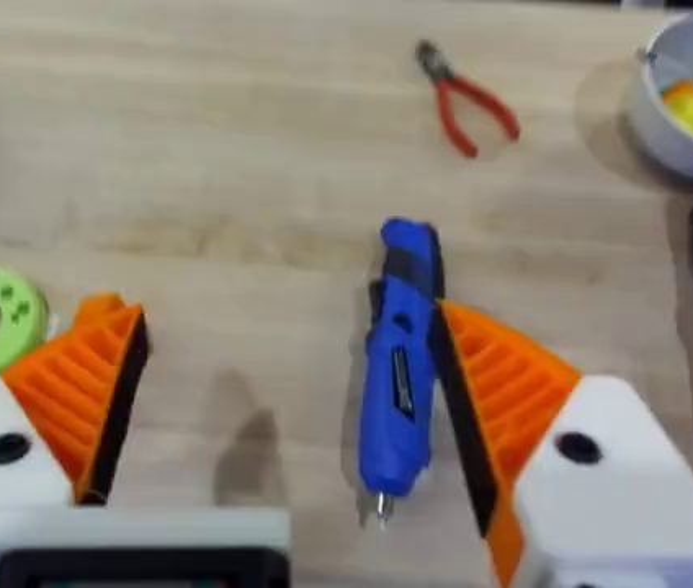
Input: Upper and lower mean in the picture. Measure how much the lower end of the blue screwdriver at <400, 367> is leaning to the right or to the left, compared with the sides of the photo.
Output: 4 degrees left
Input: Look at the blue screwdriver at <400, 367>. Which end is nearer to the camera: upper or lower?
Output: lower
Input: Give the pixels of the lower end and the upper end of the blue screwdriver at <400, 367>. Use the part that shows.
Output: <388, 526> and <411, 218>
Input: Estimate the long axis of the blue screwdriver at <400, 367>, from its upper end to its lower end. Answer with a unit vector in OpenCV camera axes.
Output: [-0.11, 0.90, -0.42]
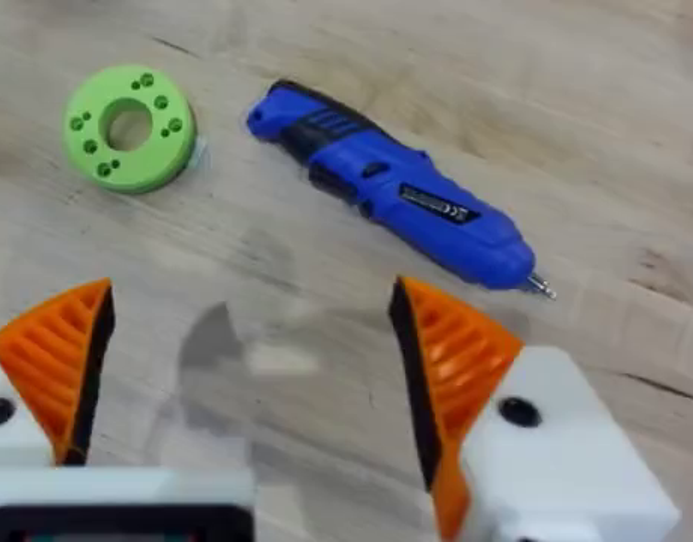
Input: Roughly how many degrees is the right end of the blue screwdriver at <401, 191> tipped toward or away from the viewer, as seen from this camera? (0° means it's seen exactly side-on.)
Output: 0 degrees
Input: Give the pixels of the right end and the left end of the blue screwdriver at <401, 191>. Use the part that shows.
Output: <555, 297> and <262, 95>
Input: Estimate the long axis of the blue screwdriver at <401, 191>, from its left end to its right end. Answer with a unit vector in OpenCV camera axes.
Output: [0.80, 0.60, 0.01]
